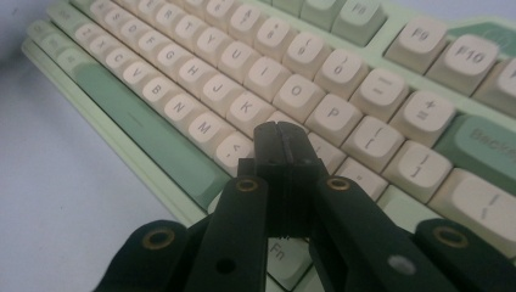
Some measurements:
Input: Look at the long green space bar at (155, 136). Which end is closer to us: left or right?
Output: Right.
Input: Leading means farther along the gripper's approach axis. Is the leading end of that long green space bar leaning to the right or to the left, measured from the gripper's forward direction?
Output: Left.
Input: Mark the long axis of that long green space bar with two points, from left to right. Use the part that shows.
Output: (78, 67) and (219, 193)
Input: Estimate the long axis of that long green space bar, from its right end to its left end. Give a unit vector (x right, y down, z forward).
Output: (-0.74, -0.54, 0.40)
